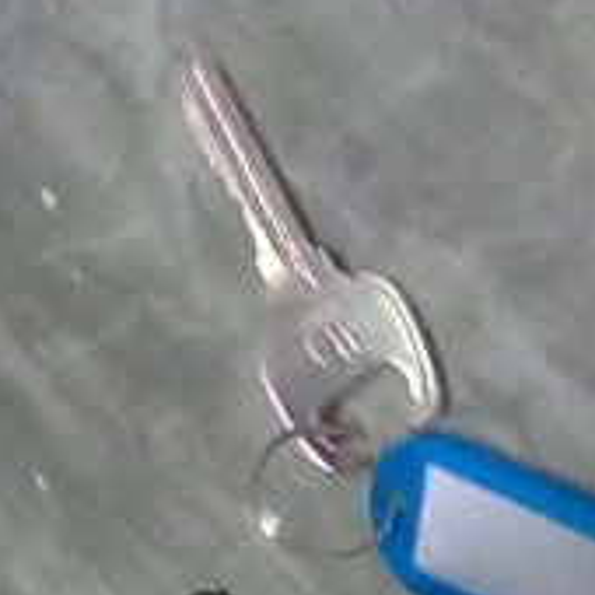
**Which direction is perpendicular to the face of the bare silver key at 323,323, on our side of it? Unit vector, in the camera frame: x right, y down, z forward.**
(-0.66, 0.18, -0.73)

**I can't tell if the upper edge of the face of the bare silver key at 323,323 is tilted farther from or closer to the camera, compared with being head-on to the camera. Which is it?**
closer to the camera

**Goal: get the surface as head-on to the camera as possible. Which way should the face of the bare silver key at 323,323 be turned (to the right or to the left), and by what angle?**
turn it 41 degrees to the right

